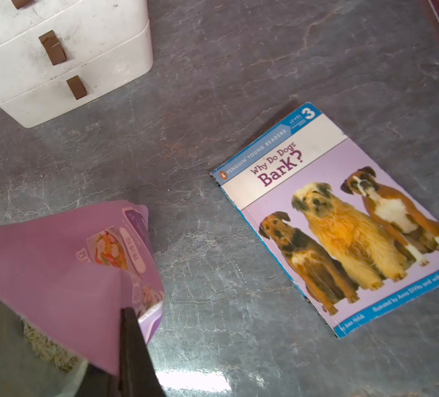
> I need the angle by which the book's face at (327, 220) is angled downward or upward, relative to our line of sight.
up by 3 deg
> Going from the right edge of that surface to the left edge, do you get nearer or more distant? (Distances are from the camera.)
nearer
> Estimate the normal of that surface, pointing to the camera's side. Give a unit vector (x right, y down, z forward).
(0.07, -0.12, -0.99)
